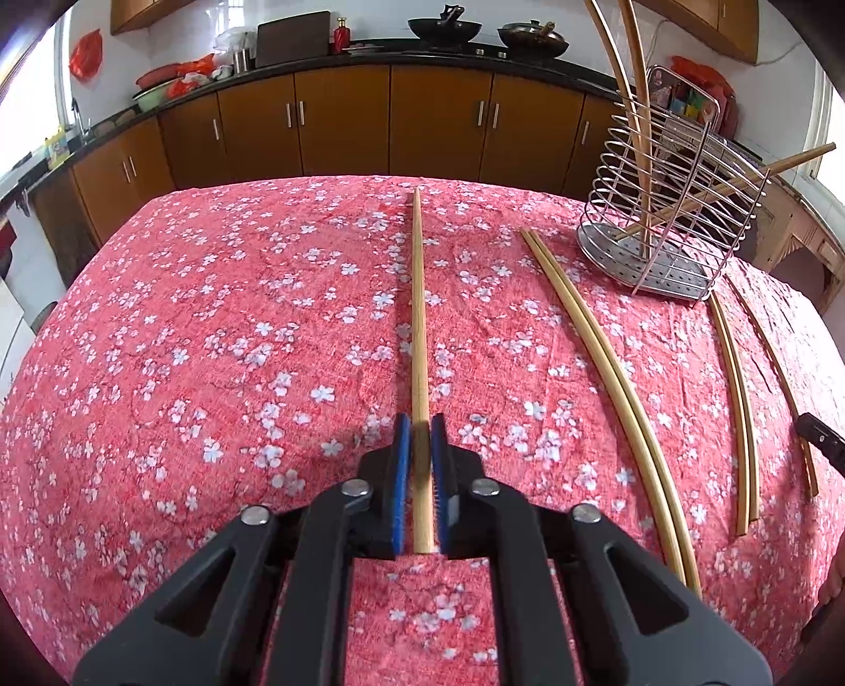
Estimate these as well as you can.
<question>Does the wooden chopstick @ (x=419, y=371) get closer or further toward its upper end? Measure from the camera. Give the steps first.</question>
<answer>Ends: upper (x=416, y=188); lower (x=423, y=553)
Axis, lower to upper (right, down, forward): (-0.02, -0.78, 0.63)
Result: further</answer>
